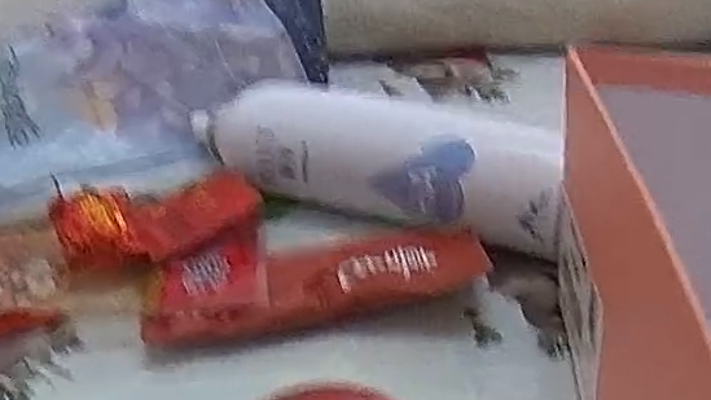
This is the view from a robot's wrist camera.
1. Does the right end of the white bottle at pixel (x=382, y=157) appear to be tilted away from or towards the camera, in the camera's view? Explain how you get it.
Ends: right (x=566, y=205); left (x=195, y=121)
Axis, left to right (right, down, forward): x=0.89, y=0.20, z=-0.40
Result: towards
